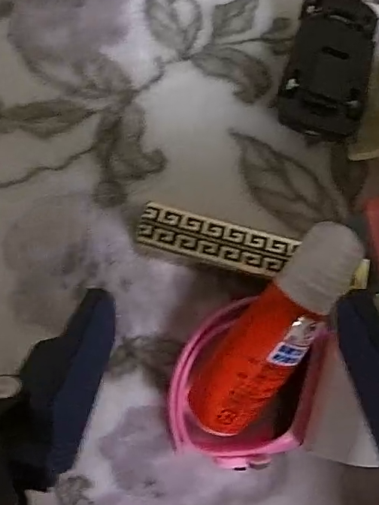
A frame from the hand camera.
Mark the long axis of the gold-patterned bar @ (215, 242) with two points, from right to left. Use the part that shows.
(295, 263) and (136, 220)
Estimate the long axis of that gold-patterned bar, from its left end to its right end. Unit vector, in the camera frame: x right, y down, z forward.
x=0.96, y=0.26, z=0.03
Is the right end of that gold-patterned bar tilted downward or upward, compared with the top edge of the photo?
downward
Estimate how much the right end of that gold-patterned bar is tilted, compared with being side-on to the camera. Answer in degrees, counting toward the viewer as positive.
-5
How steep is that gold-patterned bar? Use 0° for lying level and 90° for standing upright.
0 degrees
